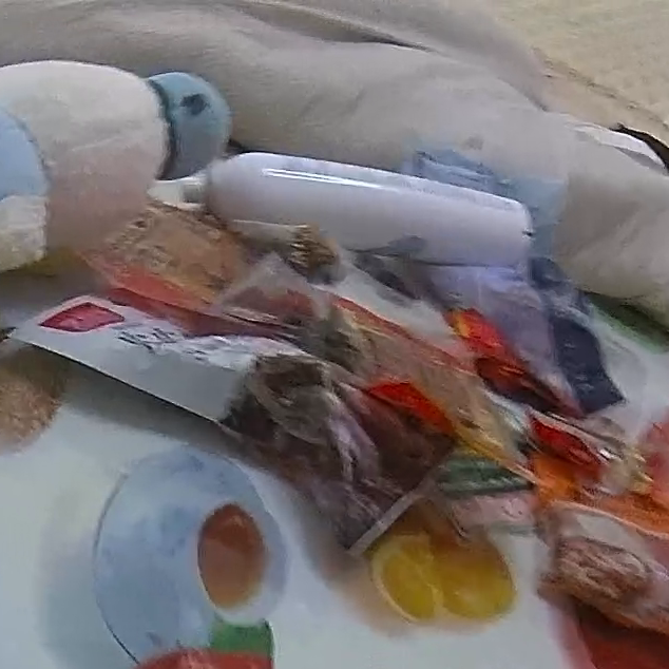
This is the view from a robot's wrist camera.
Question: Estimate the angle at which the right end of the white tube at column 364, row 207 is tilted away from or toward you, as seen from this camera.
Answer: Away from me by 21 deg.

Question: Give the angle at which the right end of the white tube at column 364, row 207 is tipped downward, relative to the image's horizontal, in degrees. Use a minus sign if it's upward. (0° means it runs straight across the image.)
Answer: 12

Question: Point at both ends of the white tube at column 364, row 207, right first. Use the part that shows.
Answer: column 530, row 249 and column 195, row 179

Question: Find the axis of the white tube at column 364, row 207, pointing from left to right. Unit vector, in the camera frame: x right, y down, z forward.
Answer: [0.93, 0.13, 0.33]

